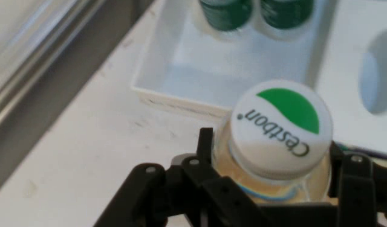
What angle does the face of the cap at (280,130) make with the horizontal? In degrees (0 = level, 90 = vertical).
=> 13 degrees
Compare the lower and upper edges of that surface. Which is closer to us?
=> the lower edge
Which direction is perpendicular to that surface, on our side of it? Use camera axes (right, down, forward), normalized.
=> [-0.15, -0.46, -0.88]
